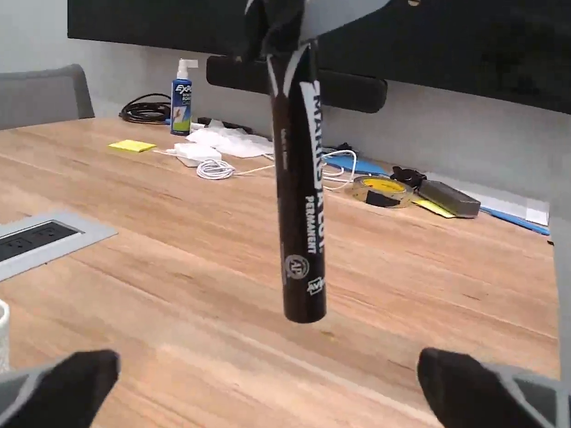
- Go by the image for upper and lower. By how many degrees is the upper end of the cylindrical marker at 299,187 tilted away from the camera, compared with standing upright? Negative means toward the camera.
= 1
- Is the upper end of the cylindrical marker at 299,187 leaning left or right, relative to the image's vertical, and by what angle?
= left by 3°
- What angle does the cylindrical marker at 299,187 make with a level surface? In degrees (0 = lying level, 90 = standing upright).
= 79°
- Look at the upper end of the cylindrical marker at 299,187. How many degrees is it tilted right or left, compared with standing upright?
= left by 11°
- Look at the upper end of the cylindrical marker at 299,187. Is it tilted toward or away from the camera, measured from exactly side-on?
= toward
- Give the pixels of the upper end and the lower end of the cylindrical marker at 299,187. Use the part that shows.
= 292,44 and 305,323
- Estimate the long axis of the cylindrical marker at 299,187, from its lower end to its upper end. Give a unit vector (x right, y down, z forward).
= x=-0.06, y=-0.94, z=-0.33
